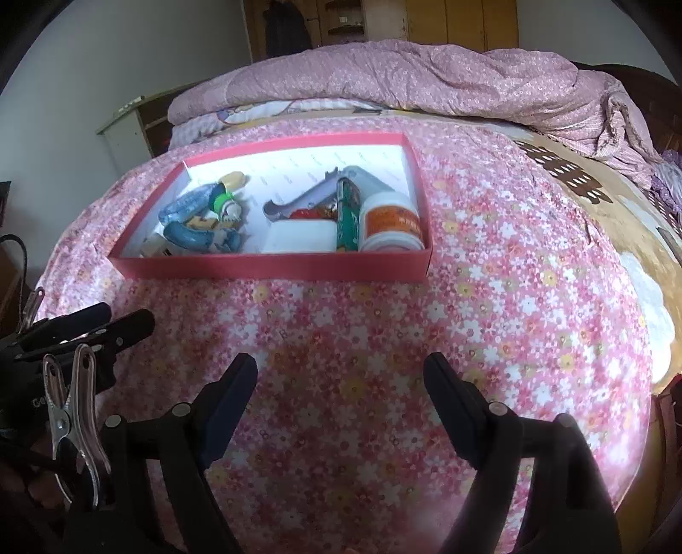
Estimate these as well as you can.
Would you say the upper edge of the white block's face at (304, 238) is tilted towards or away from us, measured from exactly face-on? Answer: Away from us.
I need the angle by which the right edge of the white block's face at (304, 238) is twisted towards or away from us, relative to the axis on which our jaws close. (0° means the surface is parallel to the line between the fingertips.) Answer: Towards us by 5°.
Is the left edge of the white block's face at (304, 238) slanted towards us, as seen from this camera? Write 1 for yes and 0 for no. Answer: 0
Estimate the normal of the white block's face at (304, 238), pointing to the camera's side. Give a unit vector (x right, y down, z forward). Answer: (-0.08, -0.57, -0.82)
